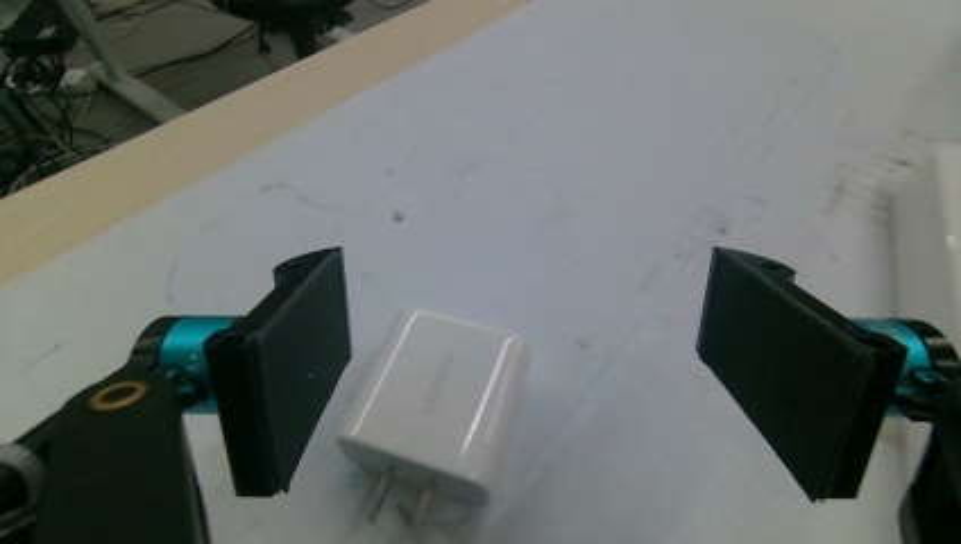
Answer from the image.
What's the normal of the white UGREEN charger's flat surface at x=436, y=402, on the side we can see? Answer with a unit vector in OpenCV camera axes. (0.01, -0.58, -0.82)
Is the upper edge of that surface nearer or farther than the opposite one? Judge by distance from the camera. Farther
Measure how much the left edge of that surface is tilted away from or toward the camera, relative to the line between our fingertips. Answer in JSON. {"direction": "none", "degrees": 0}
